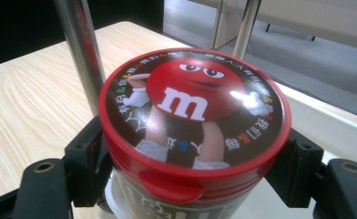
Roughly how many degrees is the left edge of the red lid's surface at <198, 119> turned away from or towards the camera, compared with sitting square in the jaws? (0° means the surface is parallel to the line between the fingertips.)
2° towards
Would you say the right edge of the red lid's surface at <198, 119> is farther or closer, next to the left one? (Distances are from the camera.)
farther
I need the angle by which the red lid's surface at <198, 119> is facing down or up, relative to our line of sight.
41° up
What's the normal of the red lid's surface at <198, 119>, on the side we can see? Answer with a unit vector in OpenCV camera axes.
(0.10, -0.69, -0.72)
